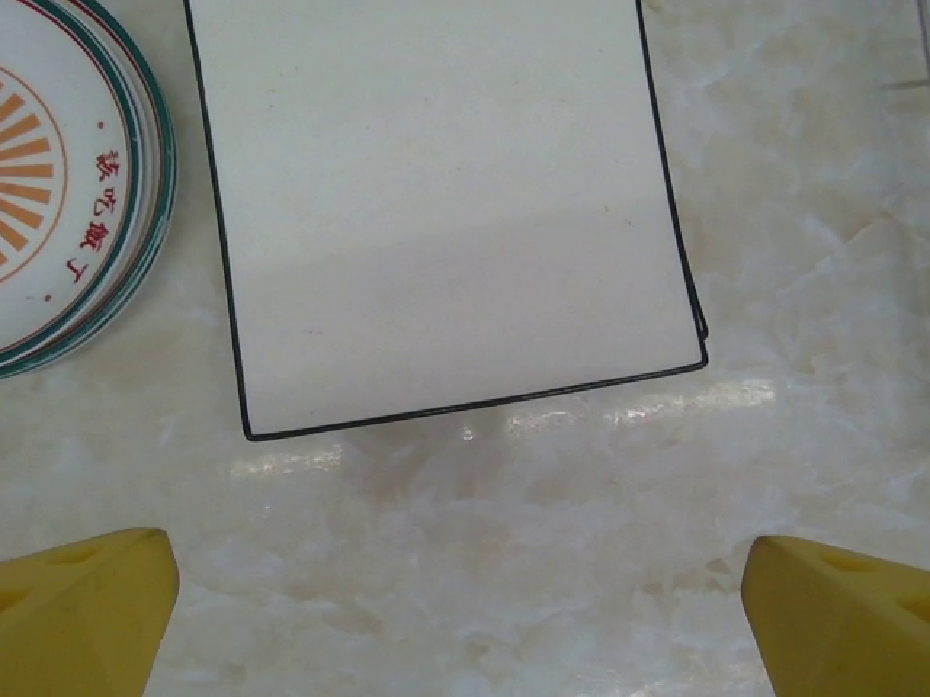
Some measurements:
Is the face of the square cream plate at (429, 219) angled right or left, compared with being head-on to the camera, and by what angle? 0 degrees
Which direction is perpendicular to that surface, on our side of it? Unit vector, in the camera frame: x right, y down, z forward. (0.06, -0.06, -1.00)
